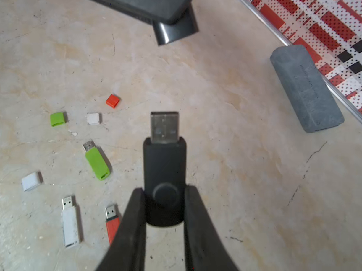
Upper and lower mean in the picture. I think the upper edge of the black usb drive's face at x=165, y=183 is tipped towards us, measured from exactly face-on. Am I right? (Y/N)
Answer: Y
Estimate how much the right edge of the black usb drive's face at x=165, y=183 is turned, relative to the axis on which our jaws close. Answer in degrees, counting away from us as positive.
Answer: 3
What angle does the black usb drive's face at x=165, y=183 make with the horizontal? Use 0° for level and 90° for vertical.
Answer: 36°
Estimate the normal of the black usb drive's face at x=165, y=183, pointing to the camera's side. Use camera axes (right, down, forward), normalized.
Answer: x=0.13, y=0.36, z=-0.92
